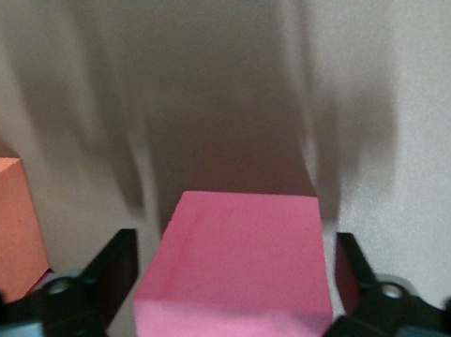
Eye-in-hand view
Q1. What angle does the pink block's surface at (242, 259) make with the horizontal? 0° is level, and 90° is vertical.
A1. 89°

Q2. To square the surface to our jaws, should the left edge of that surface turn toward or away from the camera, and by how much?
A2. turn it away from the camera by 3°

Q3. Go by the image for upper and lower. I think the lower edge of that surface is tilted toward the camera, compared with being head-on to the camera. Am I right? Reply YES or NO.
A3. YES

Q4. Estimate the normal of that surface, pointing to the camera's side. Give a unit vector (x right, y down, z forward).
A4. (-0.01, -0.88, -0.48)

